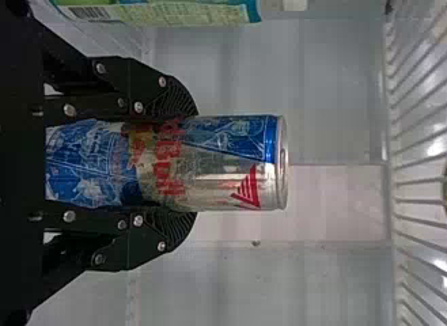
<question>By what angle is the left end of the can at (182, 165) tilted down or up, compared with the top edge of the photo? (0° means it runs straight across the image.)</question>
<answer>0°</answer>
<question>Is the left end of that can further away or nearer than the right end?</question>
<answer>Further away</answer>
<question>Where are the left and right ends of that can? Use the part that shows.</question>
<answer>(45, 165) and (287, 165)</answer>
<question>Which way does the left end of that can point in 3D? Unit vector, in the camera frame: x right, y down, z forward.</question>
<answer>[-0.97, 0.00, 0.22]</answer>
